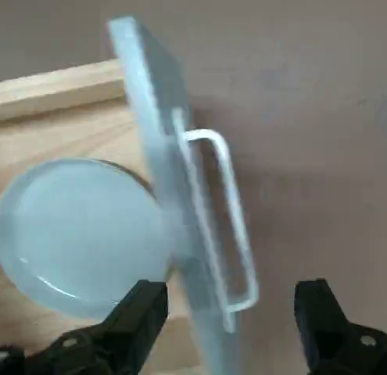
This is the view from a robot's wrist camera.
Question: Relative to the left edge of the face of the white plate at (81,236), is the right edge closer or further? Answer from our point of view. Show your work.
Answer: Normal (right, down, forward): x=-0.19, y=0.20, z=-0.96
Result: Closer.

